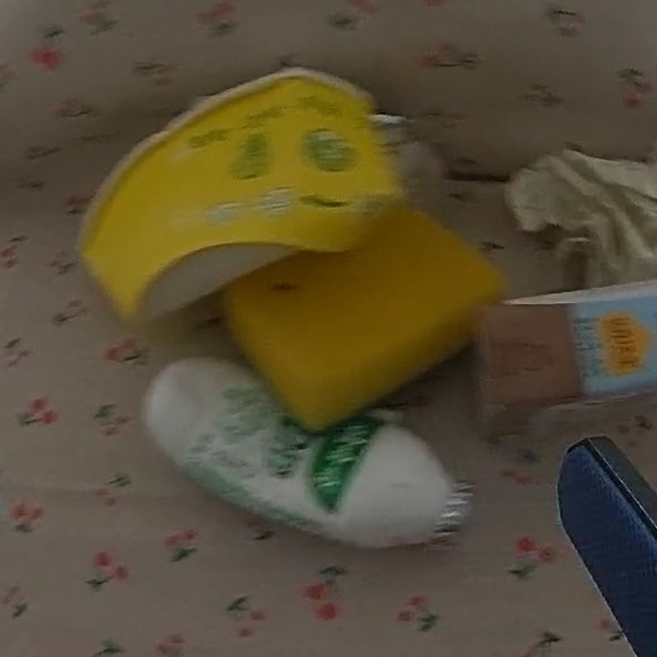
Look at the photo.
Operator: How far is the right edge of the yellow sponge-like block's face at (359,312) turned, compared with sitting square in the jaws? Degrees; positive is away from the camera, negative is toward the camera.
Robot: -3
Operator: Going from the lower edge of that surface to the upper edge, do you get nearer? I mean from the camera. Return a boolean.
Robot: False
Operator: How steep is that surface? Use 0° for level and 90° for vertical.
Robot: 12 degrees.
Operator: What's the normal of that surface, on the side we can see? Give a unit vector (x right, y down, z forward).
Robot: x=0.01, y=-0.59, z=-0.81
